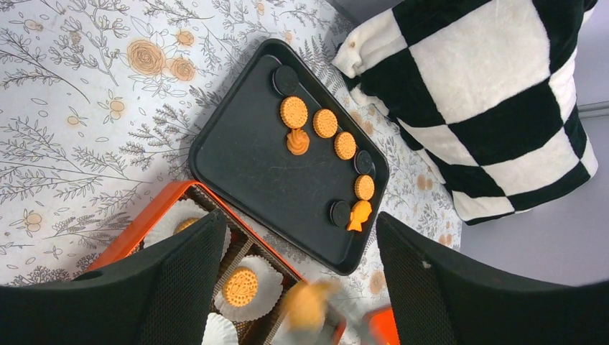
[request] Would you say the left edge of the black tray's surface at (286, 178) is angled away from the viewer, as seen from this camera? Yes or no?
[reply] no
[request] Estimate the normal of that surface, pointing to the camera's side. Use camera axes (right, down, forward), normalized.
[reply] (0.65, -0.03, -0.76)
